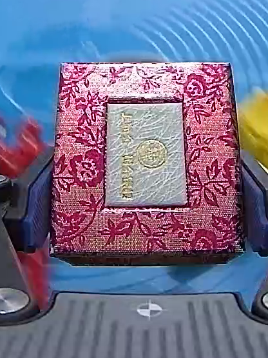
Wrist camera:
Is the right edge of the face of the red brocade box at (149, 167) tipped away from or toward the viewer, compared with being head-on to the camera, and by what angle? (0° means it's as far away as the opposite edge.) Toward by 1°
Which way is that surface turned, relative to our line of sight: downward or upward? Up
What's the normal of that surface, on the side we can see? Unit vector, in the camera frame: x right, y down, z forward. (-0.05, -0.25, -0.97)
